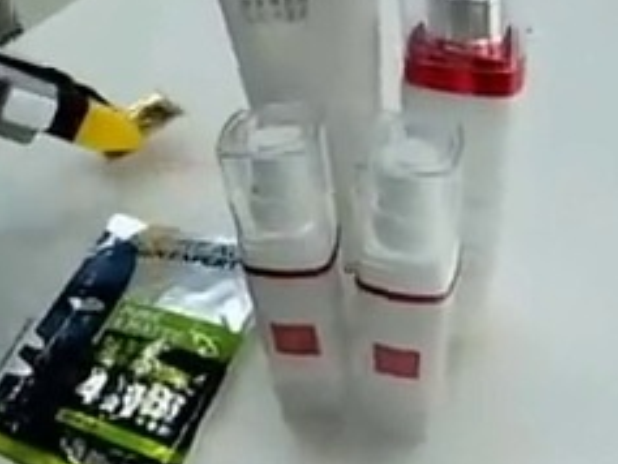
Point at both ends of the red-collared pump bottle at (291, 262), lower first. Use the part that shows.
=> (309, 421) and (270, 104)
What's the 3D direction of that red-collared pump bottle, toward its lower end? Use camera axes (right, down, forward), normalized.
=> [0.08, 0.83, 0.55]
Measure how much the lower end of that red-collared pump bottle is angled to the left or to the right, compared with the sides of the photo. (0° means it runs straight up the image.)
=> 7° to the right
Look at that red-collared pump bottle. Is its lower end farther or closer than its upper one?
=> farther
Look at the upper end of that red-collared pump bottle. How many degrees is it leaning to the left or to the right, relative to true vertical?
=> 3° to the right
